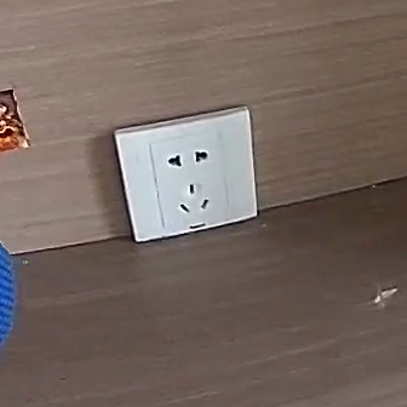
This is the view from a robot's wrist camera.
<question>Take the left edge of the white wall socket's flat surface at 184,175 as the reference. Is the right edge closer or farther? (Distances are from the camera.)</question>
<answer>farther</answer>
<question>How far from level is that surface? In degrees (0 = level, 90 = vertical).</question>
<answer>89 deg</answer>
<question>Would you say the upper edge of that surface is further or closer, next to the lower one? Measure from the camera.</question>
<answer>closer</answer>
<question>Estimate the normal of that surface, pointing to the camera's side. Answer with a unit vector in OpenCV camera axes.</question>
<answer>[0.23, 0.57, -0.79]</answer>
